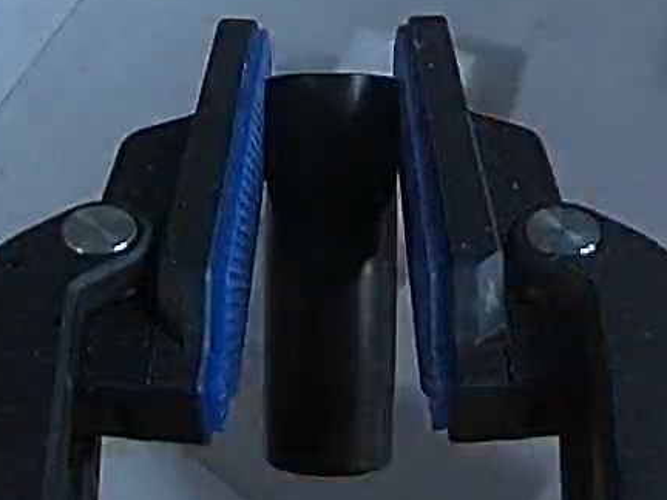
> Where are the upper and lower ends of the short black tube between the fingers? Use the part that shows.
<341, 73> and <328, 477>
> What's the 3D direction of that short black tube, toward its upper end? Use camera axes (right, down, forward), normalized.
(0.03, -0.97, -0.24)
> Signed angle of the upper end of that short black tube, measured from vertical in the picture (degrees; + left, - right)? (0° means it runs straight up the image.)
-2
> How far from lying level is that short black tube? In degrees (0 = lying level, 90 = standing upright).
21 degrees
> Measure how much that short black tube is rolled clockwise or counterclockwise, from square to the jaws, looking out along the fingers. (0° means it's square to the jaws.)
2 degrees clockwise
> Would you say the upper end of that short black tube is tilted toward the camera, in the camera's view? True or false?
true
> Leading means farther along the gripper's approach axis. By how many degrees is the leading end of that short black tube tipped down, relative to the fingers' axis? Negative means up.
-62
